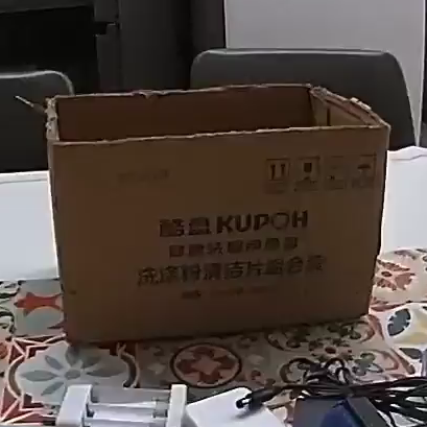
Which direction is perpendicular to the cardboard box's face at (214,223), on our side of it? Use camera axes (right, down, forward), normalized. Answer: (0.21, 0.37, -0.90)
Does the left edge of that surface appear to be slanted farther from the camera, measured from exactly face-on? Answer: No.
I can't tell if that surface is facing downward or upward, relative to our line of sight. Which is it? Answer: Downward.
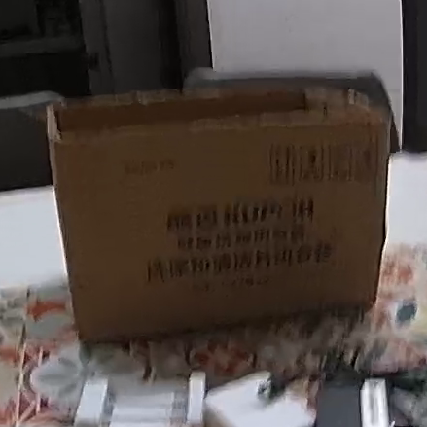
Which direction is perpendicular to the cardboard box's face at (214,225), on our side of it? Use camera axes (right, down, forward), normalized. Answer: (0.24, 0.32, -0.91)
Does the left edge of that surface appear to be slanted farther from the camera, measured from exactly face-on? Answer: No.
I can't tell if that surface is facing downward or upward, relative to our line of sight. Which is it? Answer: Downward.
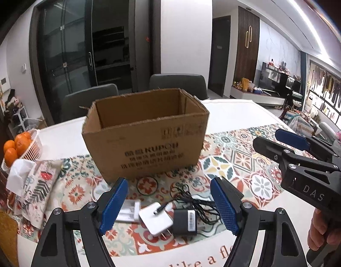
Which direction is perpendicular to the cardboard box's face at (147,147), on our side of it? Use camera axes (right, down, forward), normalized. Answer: (0.30, 0.59, -0.75)
